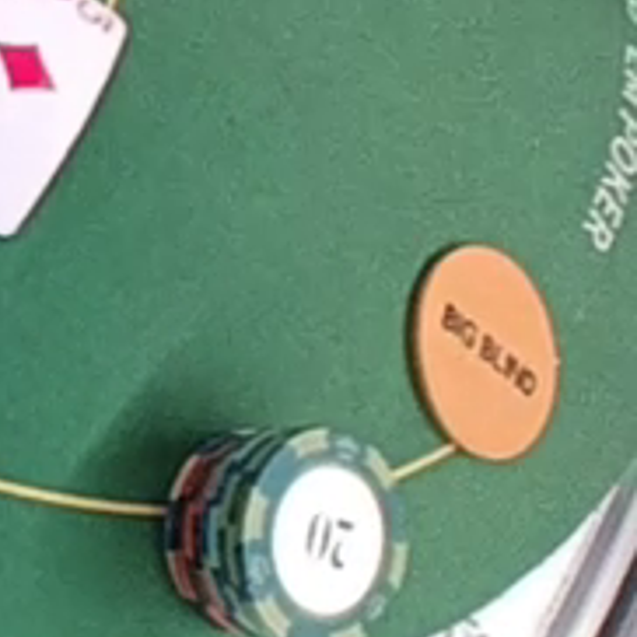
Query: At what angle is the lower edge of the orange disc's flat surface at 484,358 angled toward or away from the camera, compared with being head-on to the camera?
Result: 10° toward
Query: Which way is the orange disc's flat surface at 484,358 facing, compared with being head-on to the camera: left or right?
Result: right
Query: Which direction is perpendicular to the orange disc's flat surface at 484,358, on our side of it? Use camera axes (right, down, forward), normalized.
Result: x=0.59, y=-0.16, z=-0.79
